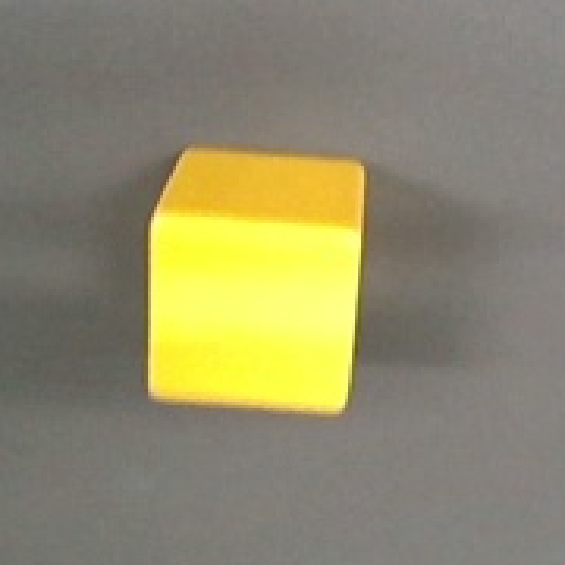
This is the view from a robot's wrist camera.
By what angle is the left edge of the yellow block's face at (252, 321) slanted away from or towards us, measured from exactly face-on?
5 degrees away
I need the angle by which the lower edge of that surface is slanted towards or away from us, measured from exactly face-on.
25 degrees away
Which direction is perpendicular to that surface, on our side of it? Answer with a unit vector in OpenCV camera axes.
[-0.06, 0.39, -0.92]
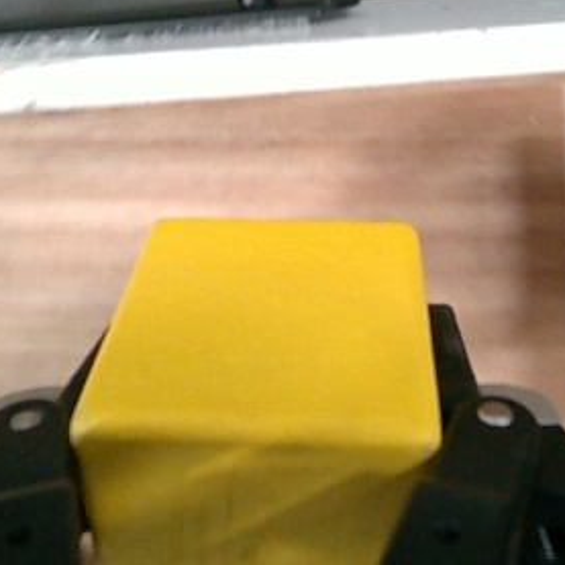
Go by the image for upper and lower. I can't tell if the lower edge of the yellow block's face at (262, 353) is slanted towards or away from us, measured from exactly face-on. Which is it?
towards
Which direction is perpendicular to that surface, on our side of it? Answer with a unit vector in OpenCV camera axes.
[-0.01, -0.79, -0.61]
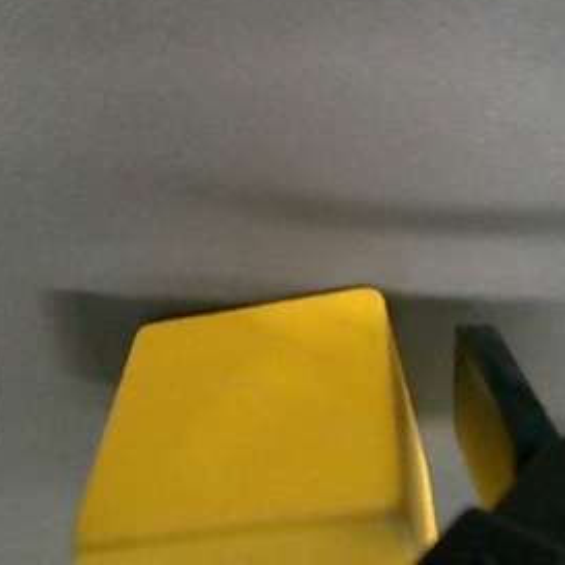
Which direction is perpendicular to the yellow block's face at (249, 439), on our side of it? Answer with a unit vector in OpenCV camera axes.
[-0.21, -0.80, -0.57]
